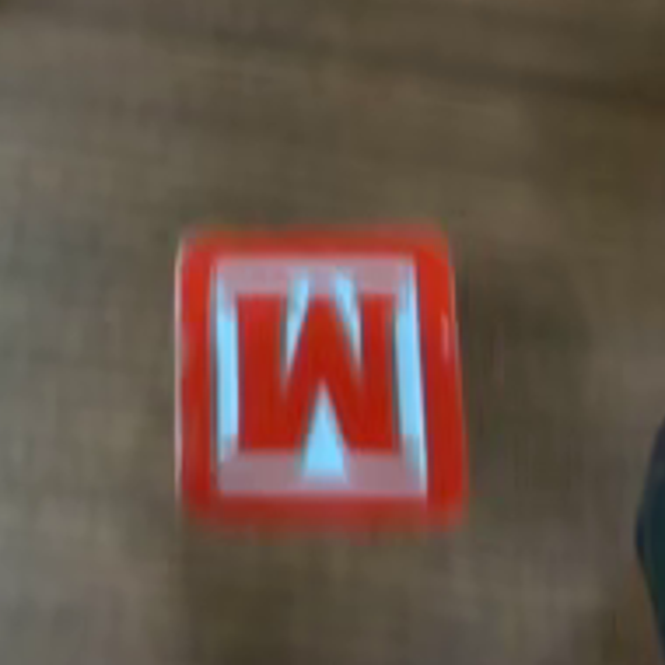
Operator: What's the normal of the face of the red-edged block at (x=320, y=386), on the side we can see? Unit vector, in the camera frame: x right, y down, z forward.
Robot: x=0.04, y=-0.04, z=-1.00
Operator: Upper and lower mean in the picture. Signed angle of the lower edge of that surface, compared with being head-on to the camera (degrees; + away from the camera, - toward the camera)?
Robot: 0
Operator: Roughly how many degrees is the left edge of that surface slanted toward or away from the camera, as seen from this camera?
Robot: toward by 2°
